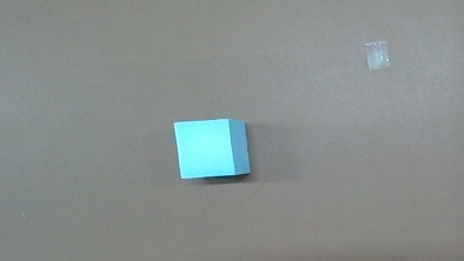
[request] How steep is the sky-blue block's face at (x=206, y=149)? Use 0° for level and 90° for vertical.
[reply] 1°
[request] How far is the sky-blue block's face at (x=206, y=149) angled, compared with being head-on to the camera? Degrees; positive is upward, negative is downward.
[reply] -2
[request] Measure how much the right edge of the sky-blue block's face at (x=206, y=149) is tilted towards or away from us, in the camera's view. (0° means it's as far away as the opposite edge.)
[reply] Towards by 20°
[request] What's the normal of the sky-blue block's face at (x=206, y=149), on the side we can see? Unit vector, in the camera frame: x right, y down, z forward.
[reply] [-0.29, -0.01, -0.96]
